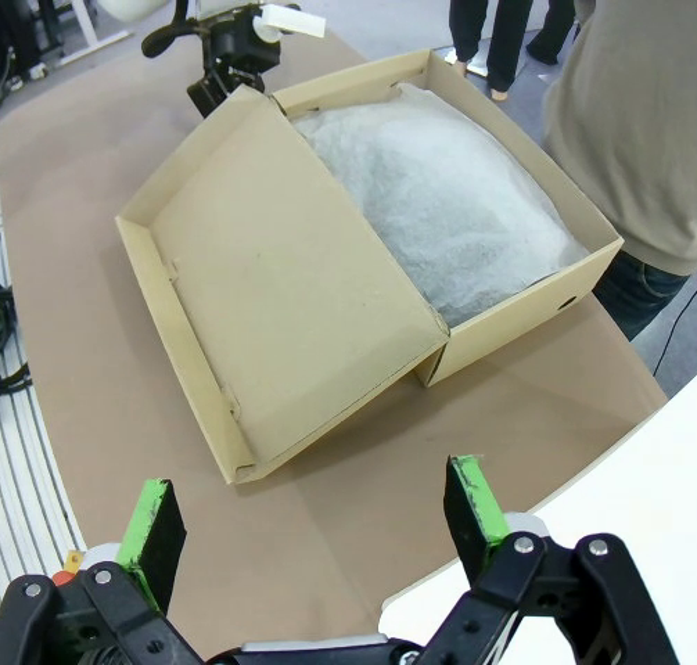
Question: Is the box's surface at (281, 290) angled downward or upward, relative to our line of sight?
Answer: up

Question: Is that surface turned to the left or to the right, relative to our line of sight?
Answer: left

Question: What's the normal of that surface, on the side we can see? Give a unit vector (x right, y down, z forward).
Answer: [-0.50, -0.09, -0.86]

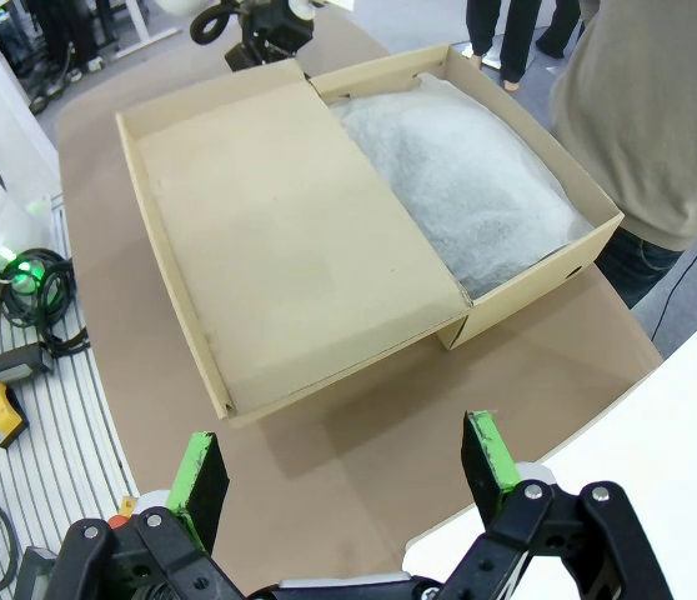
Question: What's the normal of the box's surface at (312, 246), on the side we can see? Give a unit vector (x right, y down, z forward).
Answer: [0.07, -0.44, -0.90]

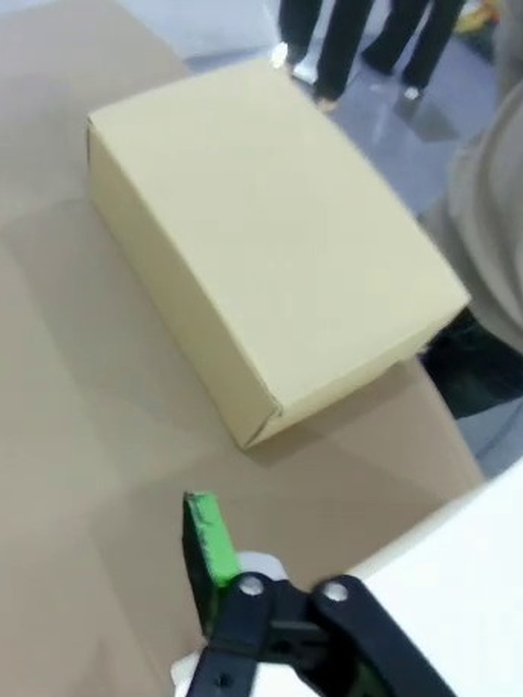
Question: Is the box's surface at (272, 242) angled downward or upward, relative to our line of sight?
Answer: up

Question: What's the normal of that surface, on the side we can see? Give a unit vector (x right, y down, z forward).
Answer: [0.21, -0.41, -0.89]

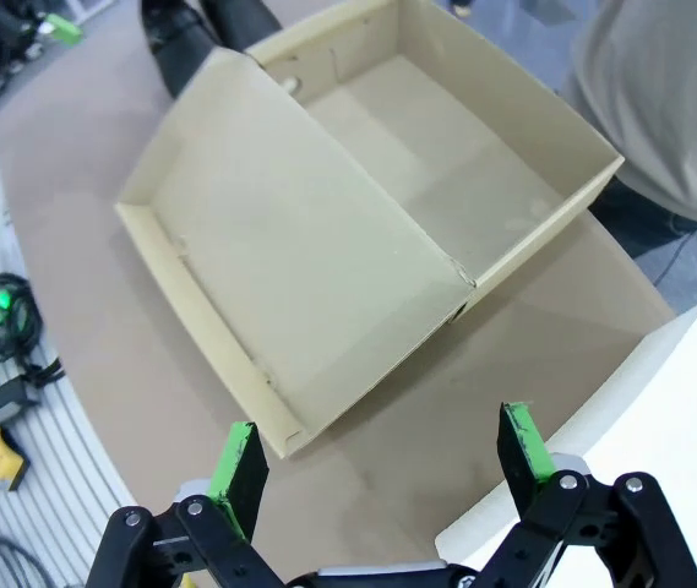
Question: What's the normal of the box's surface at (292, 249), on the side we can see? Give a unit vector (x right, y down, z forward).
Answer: [-0.49, 0.10, -0.87]

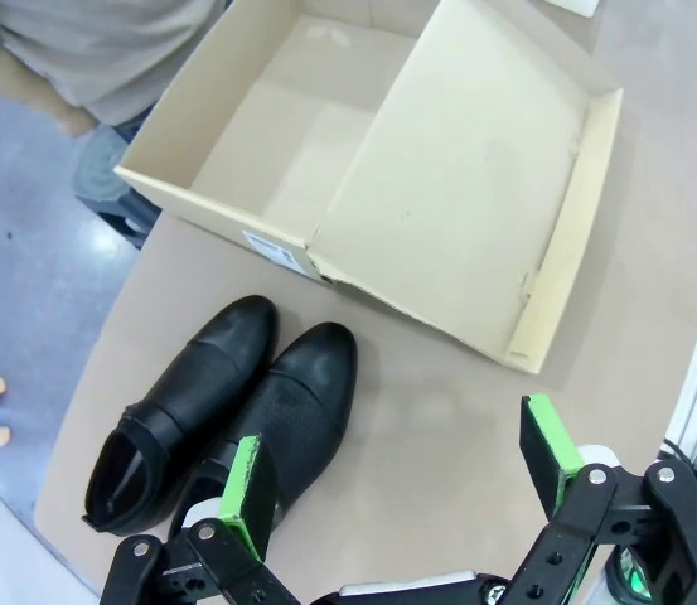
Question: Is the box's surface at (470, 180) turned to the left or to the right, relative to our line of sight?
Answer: right

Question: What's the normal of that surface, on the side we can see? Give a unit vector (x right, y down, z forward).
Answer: [0.38, 0.06, -0.92]

